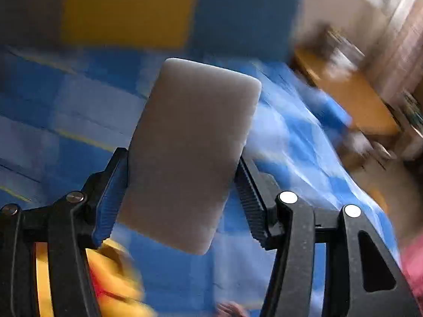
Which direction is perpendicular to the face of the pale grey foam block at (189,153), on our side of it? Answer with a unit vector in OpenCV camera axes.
[-0.05, -0.10, -0.99]
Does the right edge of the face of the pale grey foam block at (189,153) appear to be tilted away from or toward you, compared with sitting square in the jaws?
Toward.
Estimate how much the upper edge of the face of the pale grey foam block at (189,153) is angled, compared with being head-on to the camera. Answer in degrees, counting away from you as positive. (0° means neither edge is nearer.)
7
